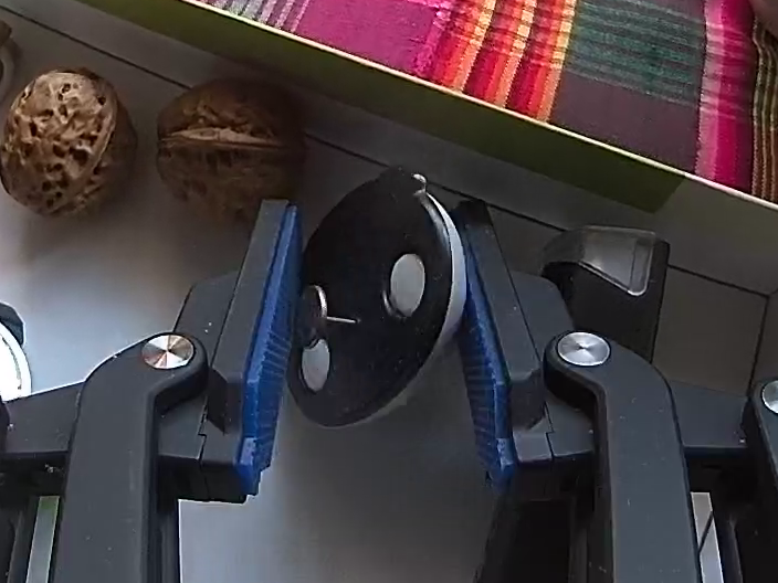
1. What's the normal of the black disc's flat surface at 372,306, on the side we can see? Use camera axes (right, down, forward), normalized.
[-0.74, -0.18, -0.64]
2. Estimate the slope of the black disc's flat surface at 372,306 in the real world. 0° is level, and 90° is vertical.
48 degrees.
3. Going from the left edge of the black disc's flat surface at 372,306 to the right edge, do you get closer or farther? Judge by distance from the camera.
Closer.
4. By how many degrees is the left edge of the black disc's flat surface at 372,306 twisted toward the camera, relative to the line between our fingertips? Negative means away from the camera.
-50
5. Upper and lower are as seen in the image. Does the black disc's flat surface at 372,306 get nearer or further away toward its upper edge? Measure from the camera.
Further away.
